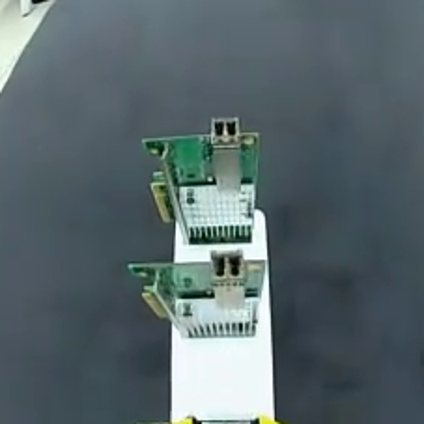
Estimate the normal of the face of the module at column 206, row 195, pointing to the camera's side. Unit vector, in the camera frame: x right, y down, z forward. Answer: (-0.01, 0.85, -0.52)
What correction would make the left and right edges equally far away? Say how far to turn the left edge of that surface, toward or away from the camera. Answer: turn it 1 degree toward the camera
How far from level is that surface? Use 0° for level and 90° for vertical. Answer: 88 degrees
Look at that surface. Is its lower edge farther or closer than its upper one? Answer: farther
